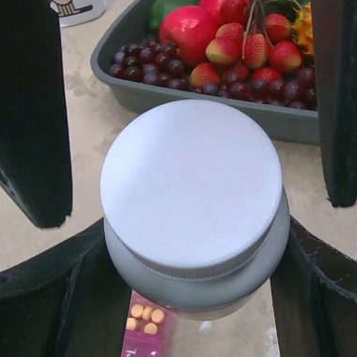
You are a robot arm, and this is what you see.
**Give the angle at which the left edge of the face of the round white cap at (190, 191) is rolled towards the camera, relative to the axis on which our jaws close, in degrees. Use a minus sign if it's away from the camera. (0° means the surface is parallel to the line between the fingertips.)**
-1

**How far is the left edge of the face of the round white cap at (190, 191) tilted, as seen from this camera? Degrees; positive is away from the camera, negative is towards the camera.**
5

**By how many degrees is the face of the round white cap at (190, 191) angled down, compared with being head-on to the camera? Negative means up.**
-22

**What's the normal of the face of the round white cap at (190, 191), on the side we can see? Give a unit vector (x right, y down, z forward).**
(-0.12, -0.40, -0.91)

